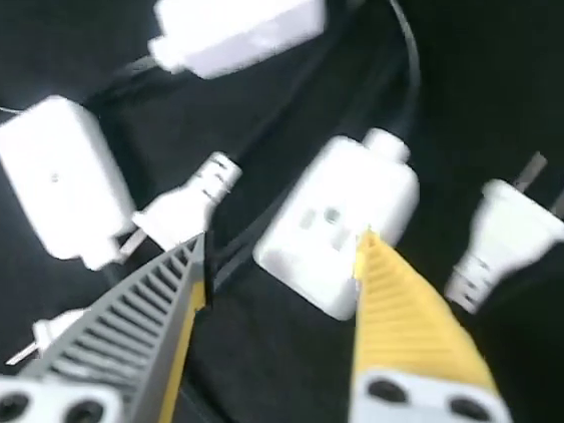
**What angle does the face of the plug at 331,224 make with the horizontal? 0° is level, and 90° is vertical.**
4 degrees

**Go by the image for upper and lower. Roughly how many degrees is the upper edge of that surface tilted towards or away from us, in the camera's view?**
away by 3 degrees

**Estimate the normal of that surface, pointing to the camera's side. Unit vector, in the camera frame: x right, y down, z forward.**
(-0.06, -0.07, -1.00)

